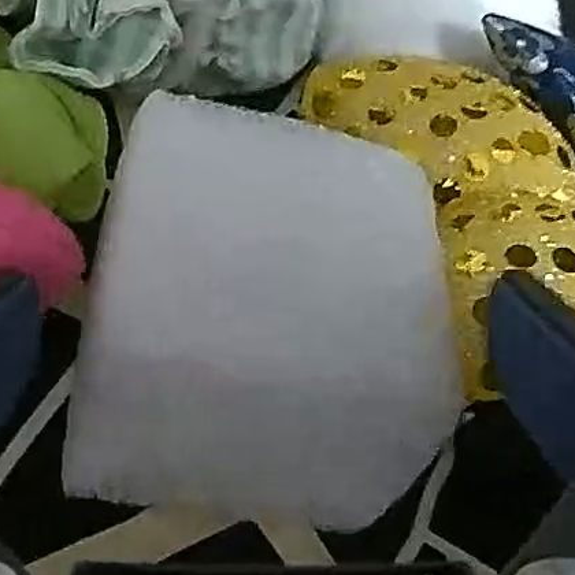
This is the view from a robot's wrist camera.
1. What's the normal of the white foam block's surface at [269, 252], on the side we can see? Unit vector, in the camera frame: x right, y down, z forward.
x=0.24, y=-0.56, z=-0.79
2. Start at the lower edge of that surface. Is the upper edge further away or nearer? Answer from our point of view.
further away
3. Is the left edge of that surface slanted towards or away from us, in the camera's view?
towards
